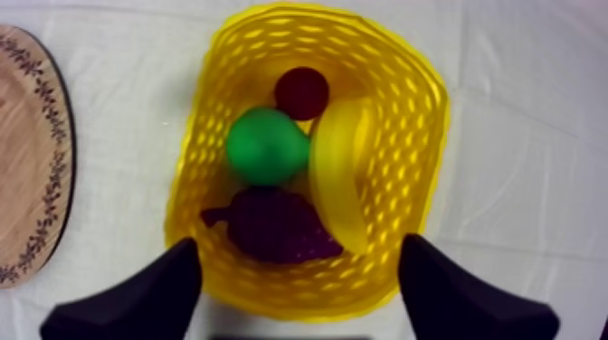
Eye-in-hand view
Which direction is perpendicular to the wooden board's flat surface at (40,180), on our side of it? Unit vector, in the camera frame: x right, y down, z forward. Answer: [0.01, 0.03, -1.00]
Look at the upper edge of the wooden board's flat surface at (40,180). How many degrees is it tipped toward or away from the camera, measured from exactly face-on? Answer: toward by 5 deg
